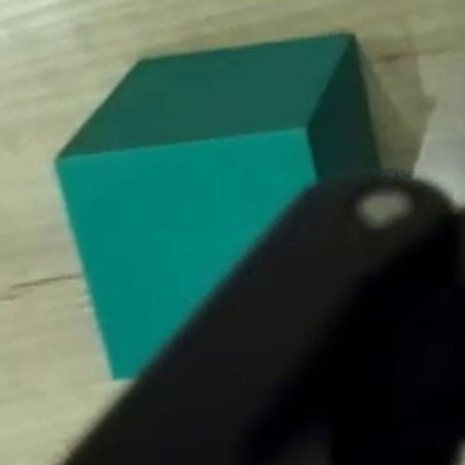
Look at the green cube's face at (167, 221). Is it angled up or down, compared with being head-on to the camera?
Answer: Down.
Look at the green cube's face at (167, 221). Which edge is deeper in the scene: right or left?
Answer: The left edge.
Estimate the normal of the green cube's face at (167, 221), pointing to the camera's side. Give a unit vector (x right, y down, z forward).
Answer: [-0.24, 0.45, -0.86]
